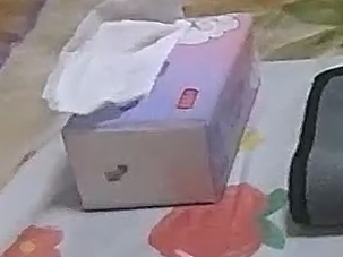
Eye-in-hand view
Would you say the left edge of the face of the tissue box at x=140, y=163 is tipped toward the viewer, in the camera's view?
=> No
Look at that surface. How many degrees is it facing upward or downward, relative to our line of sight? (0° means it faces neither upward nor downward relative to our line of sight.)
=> 31° down
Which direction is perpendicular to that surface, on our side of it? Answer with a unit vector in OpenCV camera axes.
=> x=-0.25, y=0.46, z=-0.85
